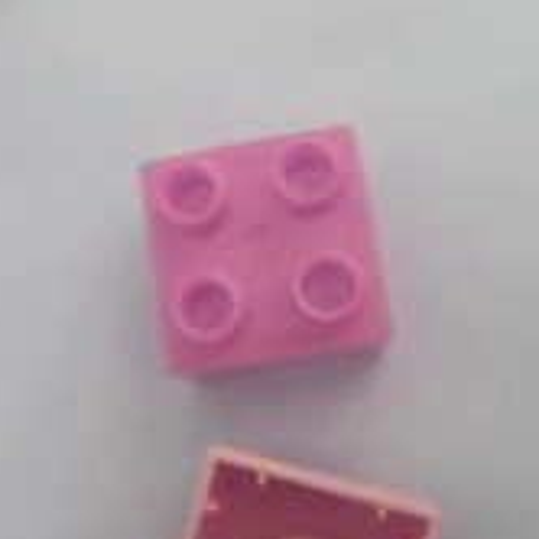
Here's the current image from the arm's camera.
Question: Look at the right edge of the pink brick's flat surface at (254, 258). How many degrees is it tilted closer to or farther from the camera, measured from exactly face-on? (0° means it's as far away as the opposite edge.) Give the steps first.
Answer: Normal (right, down, forward): x=-0.12, y=-0.21, z=-0.97
Result: 8 degrees closer.

